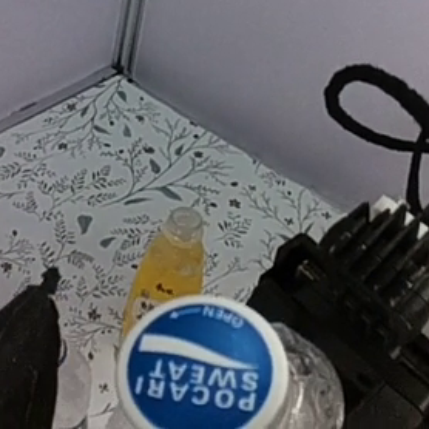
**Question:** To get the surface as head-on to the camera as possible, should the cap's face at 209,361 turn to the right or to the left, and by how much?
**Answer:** turn it to the right by 5 deg

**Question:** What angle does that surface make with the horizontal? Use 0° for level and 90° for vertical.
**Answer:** 22 deg

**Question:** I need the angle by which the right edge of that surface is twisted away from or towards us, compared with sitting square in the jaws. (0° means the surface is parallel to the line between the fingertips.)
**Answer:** towards us by 1 deg

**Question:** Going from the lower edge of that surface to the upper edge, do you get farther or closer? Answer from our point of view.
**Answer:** farther

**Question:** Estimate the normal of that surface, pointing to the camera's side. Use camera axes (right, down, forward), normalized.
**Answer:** (-0.08, -0.46, -0.88)

